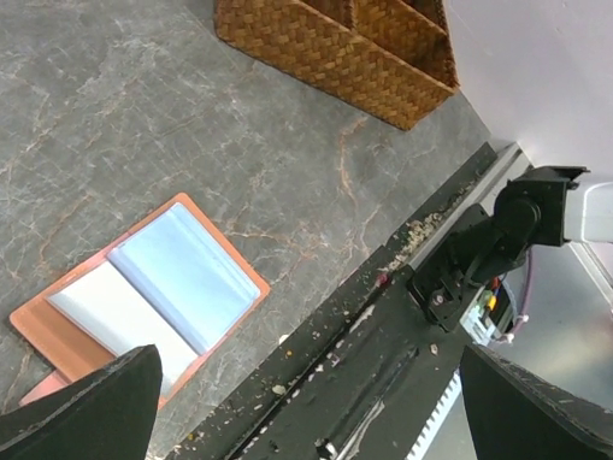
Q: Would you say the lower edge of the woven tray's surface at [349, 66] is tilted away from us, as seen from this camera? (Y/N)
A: Y
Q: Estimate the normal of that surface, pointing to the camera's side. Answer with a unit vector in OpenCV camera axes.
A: (0.06, 0.88, -0.47)
